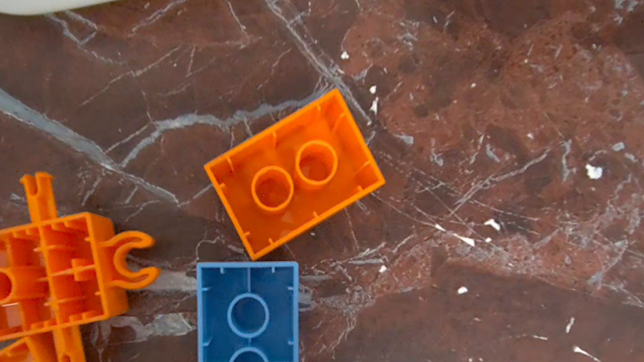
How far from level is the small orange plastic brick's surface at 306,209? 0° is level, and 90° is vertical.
6°

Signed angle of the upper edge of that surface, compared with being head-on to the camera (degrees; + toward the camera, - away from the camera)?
-6

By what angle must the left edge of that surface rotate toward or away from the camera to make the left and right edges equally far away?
0°

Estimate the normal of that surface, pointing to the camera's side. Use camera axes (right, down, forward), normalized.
(0.03, -0.16, -0.99)

